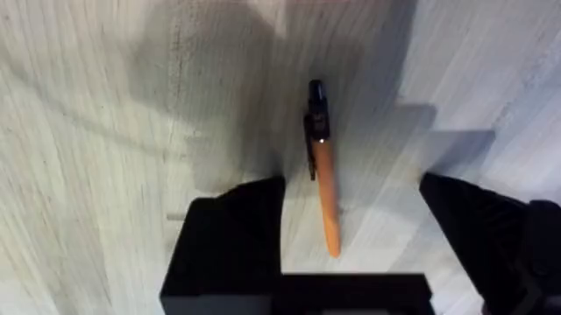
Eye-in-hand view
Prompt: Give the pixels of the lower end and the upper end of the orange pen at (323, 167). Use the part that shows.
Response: (335, 256) and (311, 80)

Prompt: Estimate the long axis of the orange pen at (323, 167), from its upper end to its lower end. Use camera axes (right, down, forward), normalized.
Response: (0.18, 0.77, 0.61)

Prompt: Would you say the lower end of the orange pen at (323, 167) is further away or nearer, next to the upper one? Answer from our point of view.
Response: further away

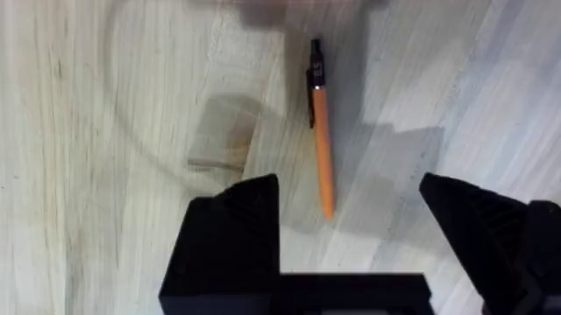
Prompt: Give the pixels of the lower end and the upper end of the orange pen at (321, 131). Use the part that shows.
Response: (329, 219) and (312, 39)

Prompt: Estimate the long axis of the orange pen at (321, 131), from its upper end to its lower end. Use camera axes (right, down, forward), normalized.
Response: (0.14, 0.92, 0.37)

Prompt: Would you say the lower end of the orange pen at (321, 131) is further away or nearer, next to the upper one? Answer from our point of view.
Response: further away

